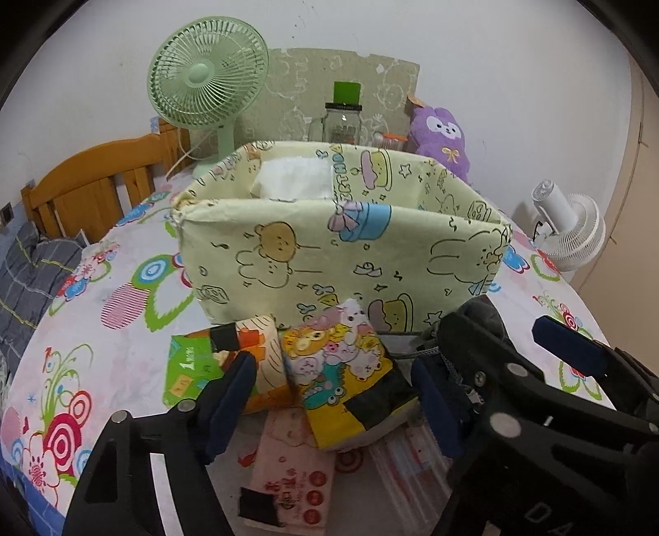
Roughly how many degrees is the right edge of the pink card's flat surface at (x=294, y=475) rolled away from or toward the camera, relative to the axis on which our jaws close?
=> 3 degrees away from the camera
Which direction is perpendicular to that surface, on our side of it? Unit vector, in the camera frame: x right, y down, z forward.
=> [0.06, -0.78, -0.63]
